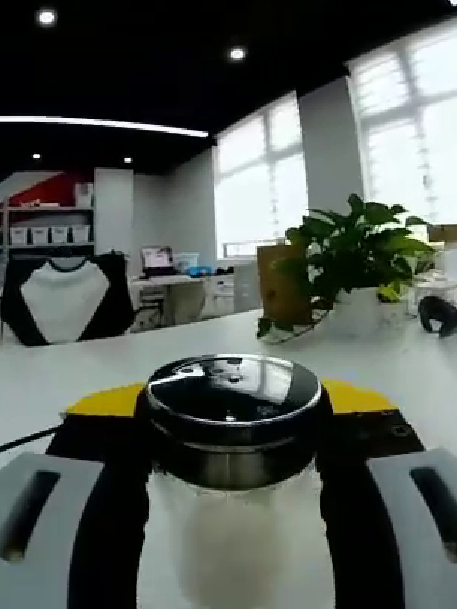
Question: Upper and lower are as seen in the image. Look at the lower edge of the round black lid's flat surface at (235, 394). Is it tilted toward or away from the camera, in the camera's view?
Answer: toward

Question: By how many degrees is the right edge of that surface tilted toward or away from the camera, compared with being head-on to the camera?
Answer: toward by 2°

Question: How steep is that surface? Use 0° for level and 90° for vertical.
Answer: 6°

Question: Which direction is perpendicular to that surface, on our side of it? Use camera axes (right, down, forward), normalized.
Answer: [-0.02, -0.97, -0.26]

